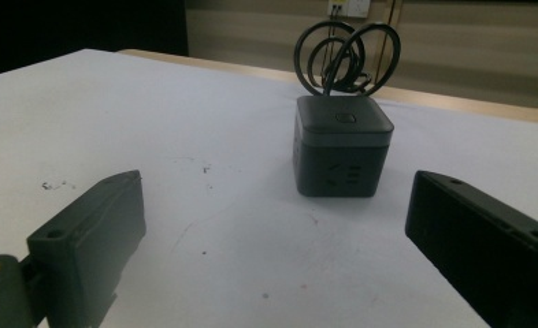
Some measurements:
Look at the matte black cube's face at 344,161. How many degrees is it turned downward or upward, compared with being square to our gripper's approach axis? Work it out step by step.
Normal (right, down, forward): (0.00, 0.56, -0.83)
Fingers: (-0.07, -0.31, 0.95)
Result: downward by 16°
